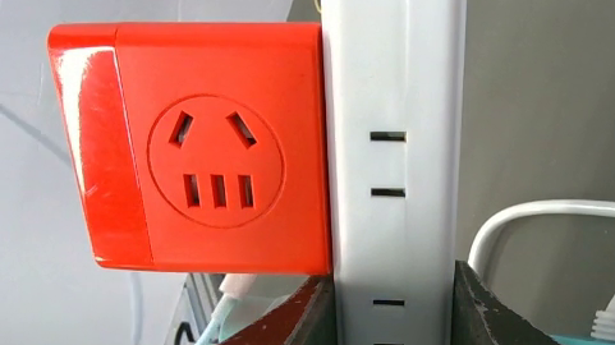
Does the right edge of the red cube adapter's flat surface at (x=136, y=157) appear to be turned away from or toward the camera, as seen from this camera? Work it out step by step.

Normal (right, down, forward): (-0.18, 0.29, -0.94)
Result: Toward the camera

